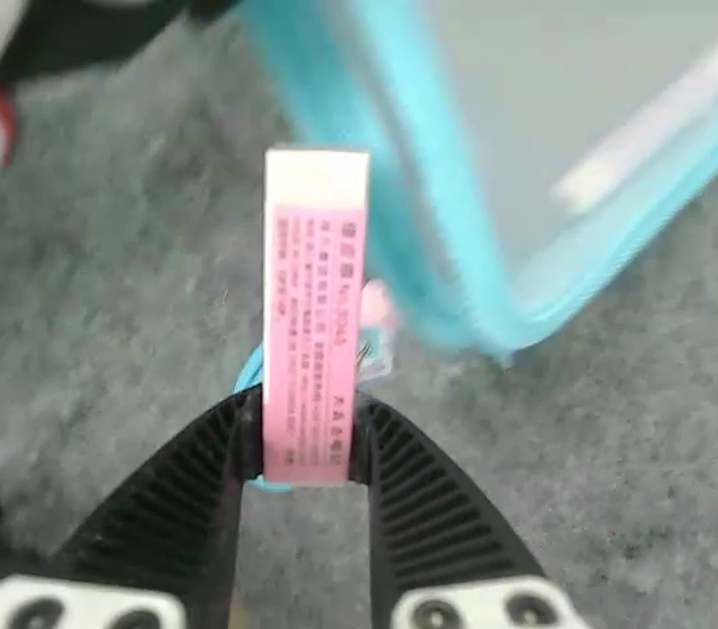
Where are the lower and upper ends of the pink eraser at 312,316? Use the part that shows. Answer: 305,484 and 319,149
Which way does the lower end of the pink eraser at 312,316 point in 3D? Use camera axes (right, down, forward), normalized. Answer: (-0.07, 0.93, 0.37)
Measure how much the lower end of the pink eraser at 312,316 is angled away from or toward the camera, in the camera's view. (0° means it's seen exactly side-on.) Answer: 24 degrees away
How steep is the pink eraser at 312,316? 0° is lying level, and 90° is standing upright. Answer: 9 degrees
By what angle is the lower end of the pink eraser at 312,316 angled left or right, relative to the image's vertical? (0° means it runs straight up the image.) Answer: 2 degrees left
